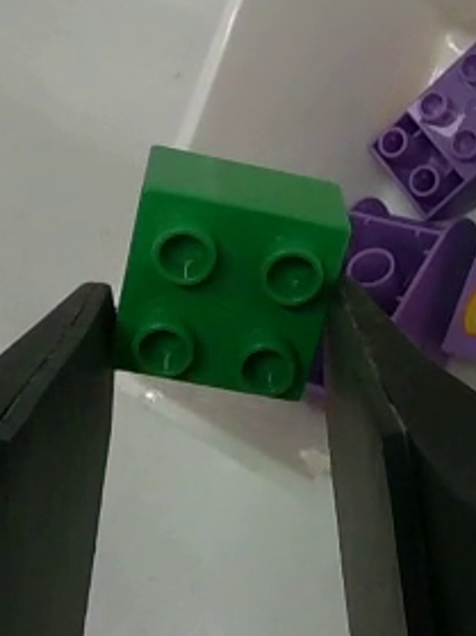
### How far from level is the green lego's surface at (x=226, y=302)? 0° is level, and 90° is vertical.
44 degrees.

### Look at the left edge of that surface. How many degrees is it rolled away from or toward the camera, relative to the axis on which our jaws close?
Toward by 1 degree.

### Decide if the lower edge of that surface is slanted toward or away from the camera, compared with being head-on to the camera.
Away.

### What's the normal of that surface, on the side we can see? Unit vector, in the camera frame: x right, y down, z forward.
x=0.00, y=0.42, z=-0.91

